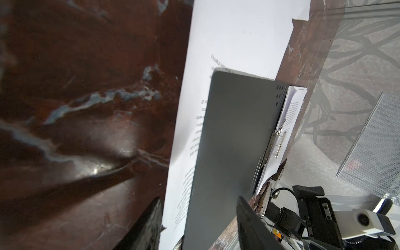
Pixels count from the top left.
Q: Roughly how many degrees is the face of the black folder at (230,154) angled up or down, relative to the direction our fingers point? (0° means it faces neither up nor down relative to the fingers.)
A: Down by 3 degrees
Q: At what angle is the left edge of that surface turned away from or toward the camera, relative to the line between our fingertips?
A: Toward by 44 degrees
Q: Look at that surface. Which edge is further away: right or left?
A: Right
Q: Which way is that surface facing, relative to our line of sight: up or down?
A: Down
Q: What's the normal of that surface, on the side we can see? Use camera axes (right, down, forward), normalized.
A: (0.71, 0.35, -0.61)
